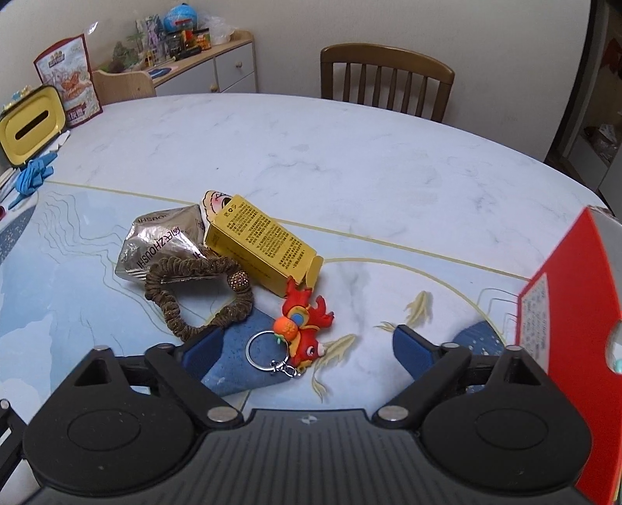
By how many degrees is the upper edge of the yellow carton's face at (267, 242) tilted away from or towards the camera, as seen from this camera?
28° away.
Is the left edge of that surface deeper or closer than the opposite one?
Closer.
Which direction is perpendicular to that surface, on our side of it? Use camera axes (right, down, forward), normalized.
x=0.42, y=-0.42, z=-0.80
